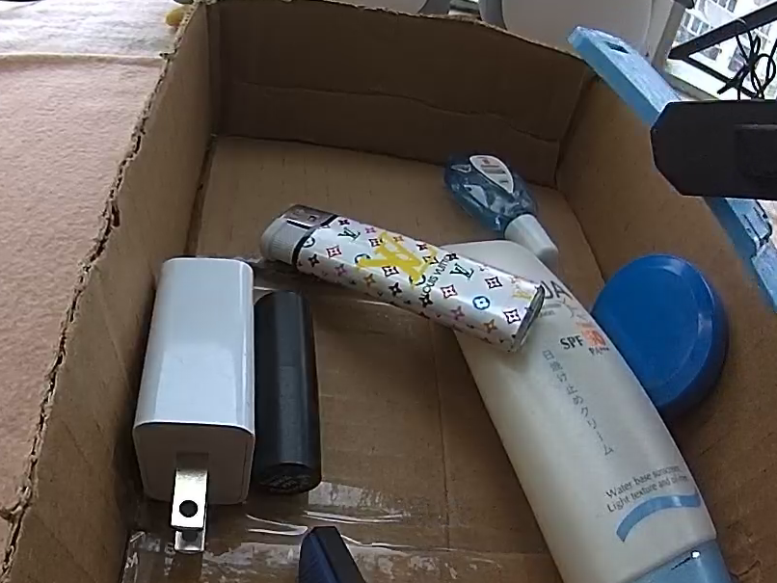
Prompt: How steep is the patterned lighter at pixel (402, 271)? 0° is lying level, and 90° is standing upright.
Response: 13°

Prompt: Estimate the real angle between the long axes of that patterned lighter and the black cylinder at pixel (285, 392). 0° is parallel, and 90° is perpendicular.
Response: 55°

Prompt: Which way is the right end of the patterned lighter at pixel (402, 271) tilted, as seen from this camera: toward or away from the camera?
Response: toward the camera

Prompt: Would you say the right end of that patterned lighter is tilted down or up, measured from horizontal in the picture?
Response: down

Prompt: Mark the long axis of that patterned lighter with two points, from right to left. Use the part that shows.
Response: (535, 322) and (264, 227)

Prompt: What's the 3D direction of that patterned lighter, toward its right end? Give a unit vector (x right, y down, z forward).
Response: [0.89, 0.31, -0.33]

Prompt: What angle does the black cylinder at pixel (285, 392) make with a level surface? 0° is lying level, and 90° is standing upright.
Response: 1°

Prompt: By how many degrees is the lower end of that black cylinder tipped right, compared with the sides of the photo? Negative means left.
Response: 1

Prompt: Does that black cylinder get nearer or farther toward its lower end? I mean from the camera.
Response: nearer

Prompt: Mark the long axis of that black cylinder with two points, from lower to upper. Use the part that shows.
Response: (286, 495) and (281, 289)

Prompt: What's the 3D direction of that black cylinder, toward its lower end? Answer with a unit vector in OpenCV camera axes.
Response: [0.14, 0.72, -0.68]

